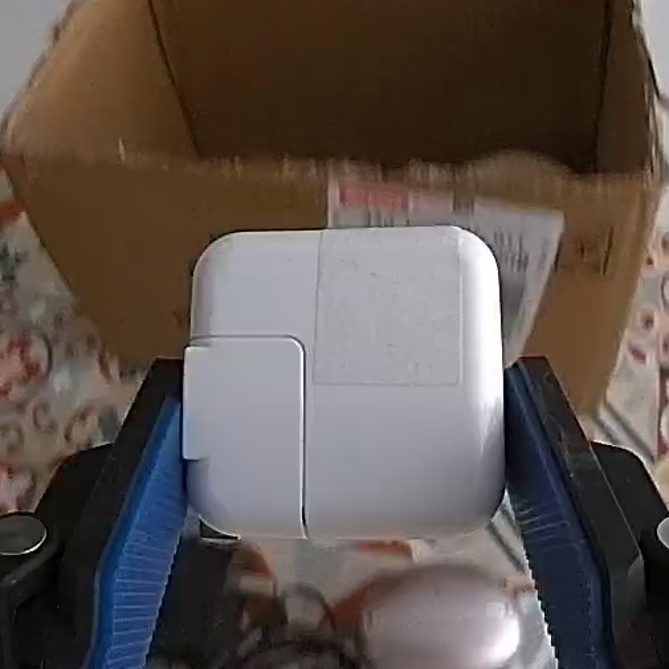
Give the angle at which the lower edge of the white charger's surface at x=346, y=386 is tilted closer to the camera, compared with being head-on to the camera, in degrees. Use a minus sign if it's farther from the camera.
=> 6
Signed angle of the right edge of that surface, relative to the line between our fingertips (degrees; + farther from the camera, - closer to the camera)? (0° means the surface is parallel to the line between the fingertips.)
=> -4
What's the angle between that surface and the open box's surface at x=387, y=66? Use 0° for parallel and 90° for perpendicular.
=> 65 degrees
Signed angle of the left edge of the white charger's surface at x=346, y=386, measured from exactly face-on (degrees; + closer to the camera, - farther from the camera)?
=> -4
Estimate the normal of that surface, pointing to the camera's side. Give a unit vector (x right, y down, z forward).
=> [-0.08, -0.16, -0.98]
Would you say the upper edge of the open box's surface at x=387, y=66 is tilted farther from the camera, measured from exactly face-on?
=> nope
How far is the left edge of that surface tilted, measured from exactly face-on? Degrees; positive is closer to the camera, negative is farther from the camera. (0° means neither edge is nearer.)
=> -16
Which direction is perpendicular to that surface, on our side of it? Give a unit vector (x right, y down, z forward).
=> [-0.28, 0.80, -0.54]
